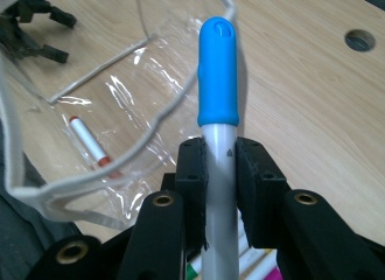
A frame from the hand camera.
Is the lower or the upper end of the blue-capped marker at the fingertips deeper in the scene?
The upper end.
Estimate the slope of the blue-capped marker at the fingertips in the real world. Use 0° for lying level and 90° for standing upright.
12°.
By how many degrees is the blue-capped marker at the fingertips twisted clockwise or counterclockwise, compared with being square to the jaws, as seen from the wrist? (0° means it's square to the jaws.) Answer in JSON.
{"direction": "CCW", "degrees": 1}
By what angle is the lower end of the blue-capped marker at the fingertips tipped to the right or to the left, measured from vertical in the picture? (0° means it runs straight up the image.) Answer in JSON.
{"direction": "right", "degrees": 2}
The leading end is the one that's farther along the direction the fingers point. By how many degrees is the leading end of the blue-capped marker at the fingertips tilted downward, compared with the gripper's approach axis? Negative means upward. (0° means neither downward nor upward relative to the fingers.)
-62
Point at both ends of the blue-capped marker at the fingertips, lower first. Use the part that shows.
column 219, row 125 and column 216, row 17
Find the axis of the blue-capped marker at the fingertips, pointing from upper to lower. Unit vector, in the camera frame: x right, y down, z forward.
x=0.01, y=0.98, z=-0.18
